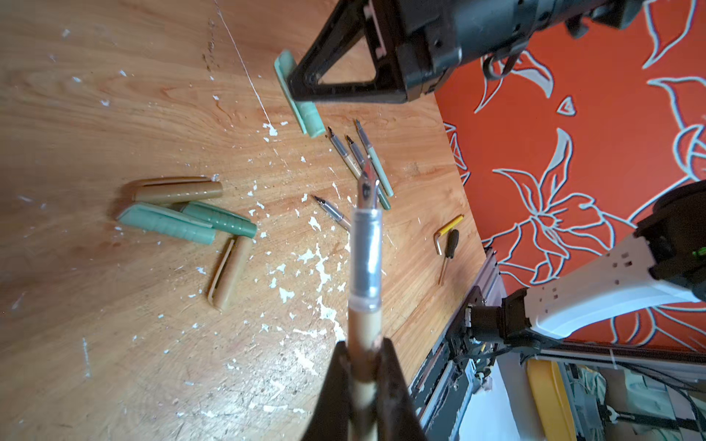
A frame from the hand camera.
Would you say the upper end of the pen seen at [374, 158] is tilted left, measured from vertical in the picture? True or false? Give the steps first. Ends: upper [355, 119]; lower [392, 196]
Result: true
